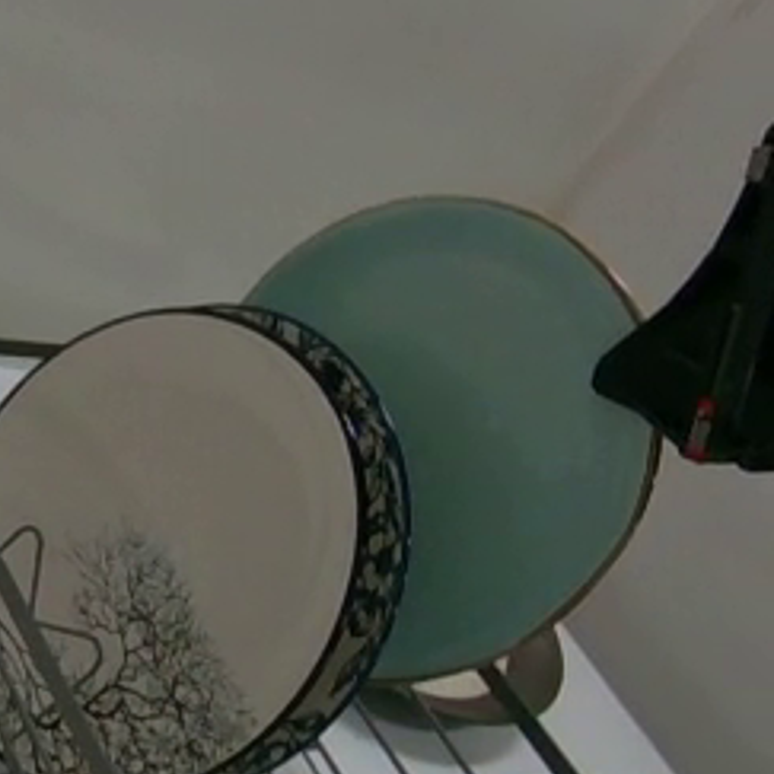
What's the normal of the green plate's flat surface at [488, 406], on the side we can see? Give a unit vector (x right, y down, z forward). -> x=-0.46, y=-0.15, z=-0.87
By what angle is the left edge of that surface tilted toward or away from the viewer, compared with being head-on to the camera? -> 24° away
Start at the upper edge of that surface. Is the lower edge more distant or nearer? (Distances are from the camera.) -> nearer
